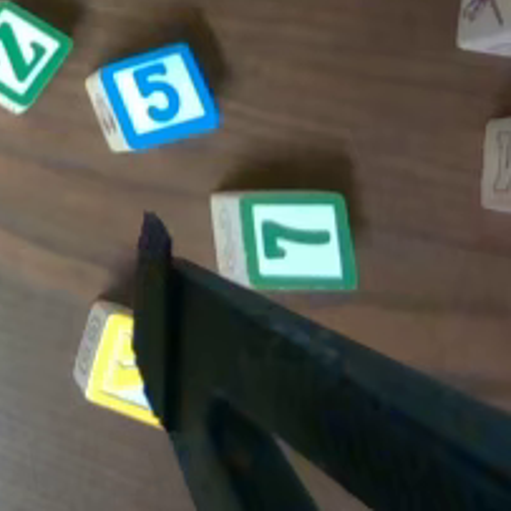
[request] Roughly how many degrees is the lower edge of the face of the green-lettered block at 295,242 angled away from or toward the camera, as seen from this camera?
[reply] Away from the camera by 4 degrees
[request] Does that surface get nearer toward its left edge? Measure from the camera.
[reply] Yes
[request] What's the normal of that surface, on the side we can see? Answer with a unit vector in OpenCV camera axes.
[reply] x=0.28, y=0.09, z=-0.96
